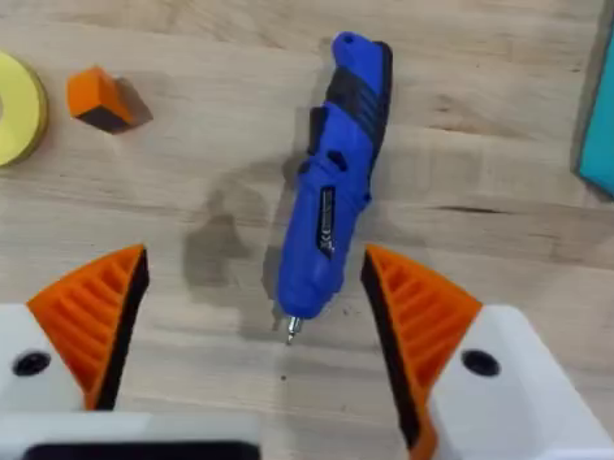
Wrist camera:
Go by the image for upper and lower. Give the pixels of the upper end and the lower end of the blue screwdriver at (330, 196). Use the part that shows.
(375, 37) and (288, 343)

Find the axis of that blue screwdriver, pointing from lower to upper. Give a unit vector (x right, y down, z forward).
[0.27, -0.96, 0.01]

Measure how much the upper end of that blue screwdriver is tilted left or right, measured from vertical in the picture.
Right by 16 degrees

